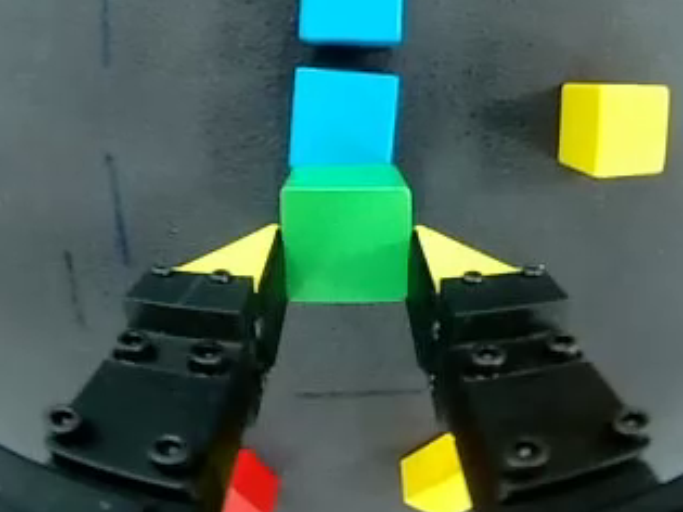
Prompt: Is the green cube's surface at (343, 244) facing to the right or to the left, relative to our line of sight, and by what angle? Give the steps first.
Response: Normal (right, down, forward): [-0.04, 0.37, -0.93]
Result: 2° to the left

